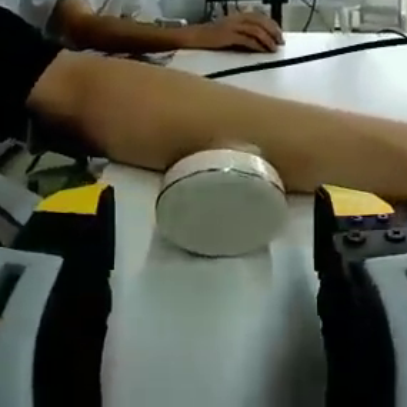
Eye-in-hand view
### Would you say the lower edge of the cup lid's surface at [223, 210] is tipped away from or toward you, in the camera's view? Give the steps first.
Normal (right, down, forward): [-0.04, 0.71, -0.70]
Result: away

